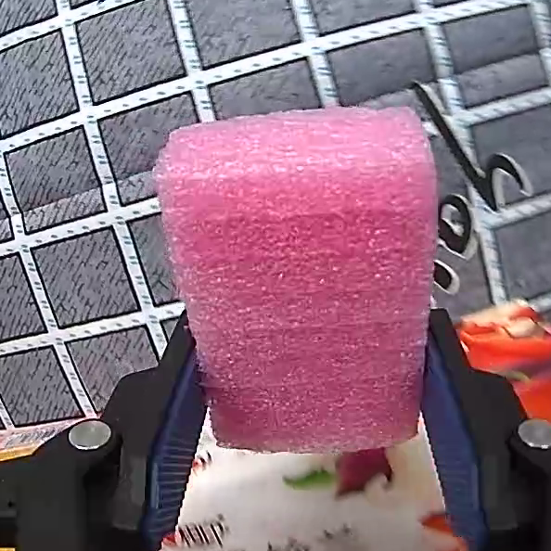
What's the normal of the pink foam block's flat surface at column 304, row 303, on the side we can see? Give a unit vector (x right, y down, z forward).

x=-0.02, y=0.59, z=-0.81

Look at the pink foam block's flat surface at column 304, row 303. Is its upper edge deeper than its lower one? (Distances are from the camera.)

nope

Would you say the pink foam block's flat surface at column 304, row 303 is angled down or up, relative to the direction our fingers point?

down

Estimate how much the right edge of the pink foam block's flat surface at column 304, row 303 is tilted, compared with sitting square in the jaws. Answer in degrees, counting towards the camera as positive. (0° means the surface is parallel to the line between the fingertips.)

-2

